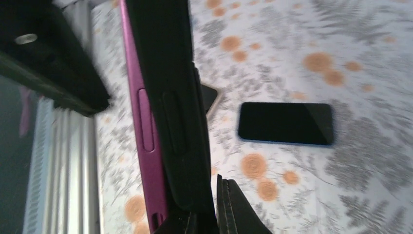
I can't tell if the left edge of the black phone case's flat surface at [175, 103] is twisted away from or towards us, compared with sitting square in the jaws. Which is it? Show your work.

Normal (right, down, forward): x=0.12, y=0.37, z=-0.92
Line between the fingertips: x=1.00, y=-0.01, z=-0.04
Result: towards

